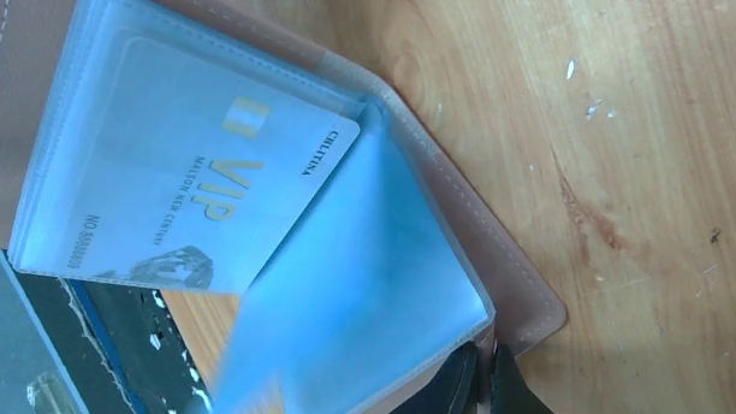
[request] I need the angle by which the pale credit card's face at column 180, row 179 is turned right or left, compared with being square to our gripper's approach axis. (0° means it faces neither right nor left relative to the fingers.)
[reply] 27° right.
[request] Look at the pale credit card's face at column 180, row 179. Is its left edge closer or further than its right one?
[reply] Closer.
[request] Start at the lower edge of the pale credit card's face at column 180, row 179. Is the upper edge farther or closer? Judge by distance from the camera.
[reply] Closer.
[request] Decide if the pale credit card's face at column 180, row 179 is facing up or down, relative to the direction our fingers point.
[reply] Down.
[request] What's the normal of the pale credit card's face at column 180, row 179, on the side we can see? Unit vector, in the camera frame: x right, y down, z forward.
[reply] [0.32, 0.76, -0.57]
